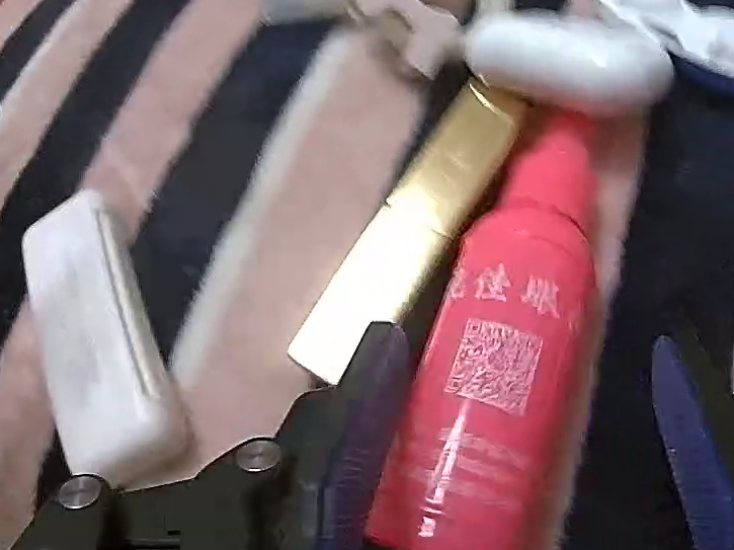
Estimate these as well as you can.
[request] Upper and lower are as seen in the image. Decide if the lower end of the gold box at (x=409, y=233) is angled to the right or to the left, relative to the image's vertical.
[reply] left
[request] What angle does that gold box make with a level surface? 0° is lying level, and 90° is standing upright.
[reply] 0°
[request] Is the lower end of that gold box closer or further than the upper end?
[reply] closer
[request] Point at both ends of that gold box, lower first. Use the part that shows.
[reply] (x=307, y=372) and (x=514, y=95)
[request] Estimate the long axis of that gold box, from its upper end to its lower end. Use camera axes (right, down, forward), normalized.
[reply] x=-0.59, y=0.79, z=-0.15
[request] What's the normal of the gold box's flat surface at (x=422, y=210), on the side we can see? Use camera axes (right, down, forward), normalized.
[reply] x=-0.20, y=-0.34, z=-0.92
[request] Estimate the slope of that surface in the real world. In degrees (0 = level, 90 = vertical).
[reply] 3°
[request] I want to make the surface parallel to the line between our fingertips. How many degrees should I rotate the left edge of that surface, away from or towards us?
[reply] turn it away from us by 2°
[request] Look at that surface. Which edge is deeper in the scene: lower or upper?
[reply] upper
